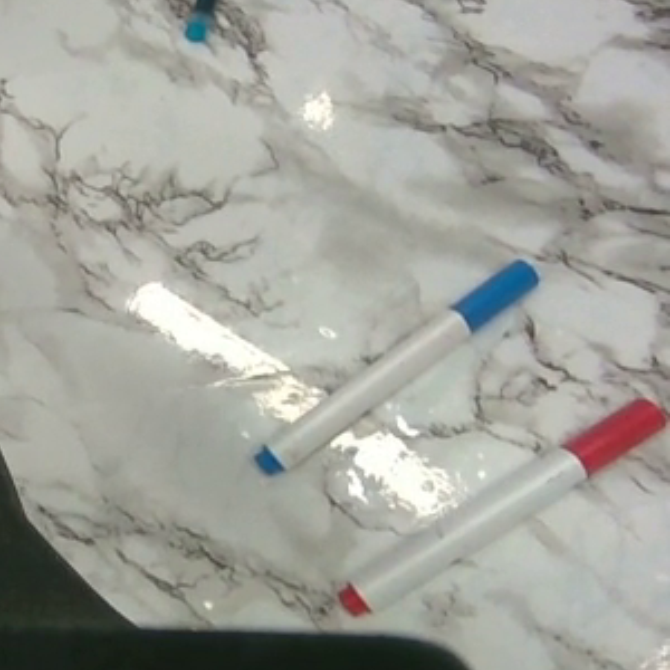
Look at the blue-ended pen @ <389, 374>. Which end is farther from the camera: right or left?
Right
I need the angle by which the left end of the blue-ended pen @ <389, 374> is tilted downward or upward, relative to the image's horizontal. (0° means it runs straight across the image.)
Down by 37 deg
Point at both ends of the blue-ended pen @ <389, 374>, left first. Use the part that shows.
<261, 470> and <532, 266>
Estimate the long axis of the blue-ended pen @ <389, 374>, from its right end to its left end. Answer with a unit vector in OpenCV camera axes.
(-0.76, 0.63, -0.14)
